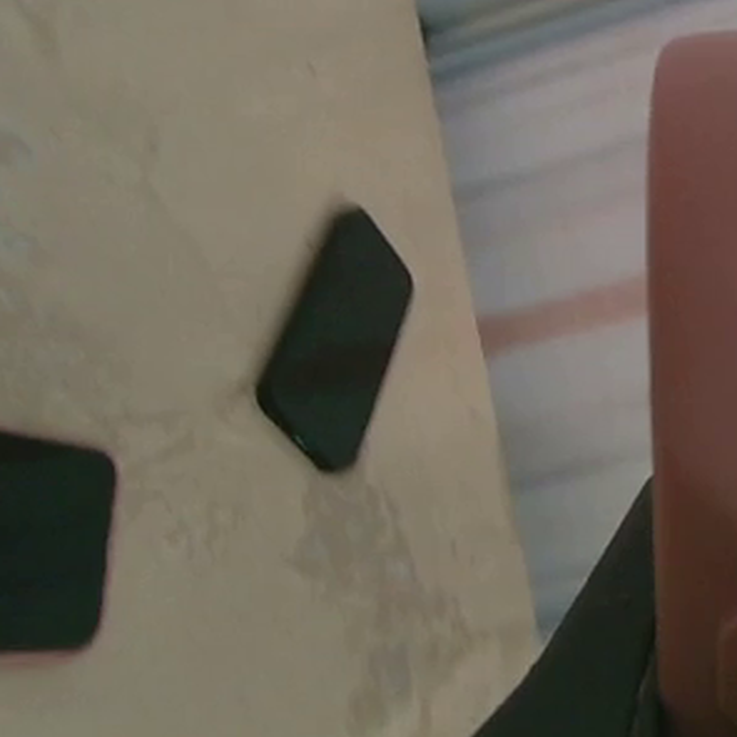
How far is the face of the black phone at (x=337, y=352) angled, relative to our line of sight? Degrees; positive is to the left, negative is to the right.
-53

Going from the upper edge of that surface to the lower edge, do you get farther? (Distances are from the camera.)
no

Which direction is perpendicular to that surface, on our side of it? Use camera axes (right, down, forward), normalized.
[0.80, -0.21, -0.56]

